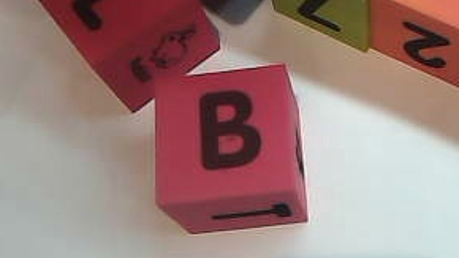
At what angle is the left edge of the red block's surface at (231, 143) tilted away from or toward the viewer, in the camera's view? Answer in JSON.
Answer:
{"direction": "away", "degrees": 11}
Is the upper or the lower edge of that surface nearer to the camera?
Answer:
lower
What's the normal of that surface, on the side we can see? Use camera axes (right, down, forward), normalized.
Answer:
x=-0.19, y=-0.35, z=-0.92
